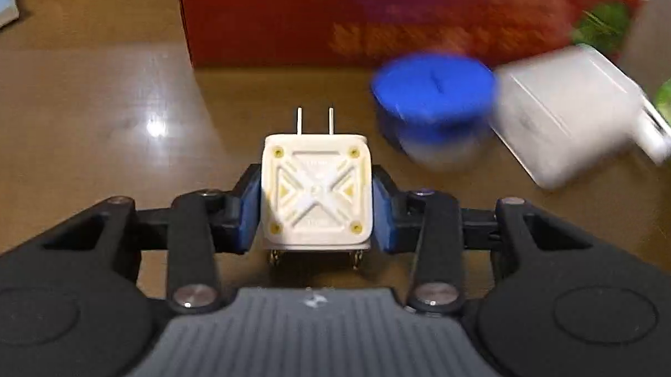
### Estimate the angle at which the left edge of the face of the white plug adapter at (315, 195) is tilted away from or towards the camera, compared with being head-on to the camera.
0 degrees

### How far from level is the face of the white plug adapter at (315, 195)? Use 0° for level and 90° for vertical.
22 degrees

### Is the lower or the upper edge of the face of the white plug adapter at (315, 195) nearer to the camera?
lower

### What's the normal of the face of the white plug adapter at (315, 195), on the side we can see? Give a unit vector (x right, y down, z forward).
[0.04, -0.26, -0.97]

